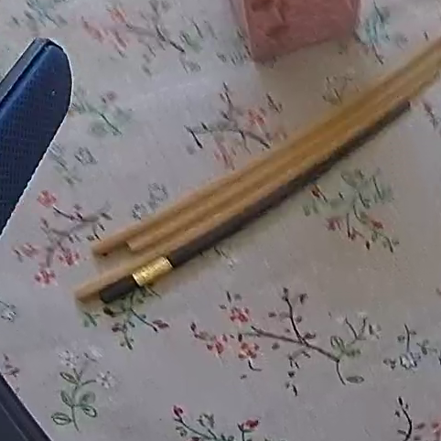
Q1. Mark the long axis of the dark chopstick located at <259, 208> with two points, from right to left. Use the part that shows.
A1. <410, 100> and <98, 300>

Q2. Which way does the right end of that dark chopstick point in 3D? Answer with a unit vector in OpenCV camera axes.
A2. (0.83, -0.55, 0.07)

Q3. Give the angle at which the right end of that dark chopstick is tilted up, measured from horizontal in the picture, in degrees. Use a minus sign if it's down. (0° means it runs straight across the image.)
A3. 33

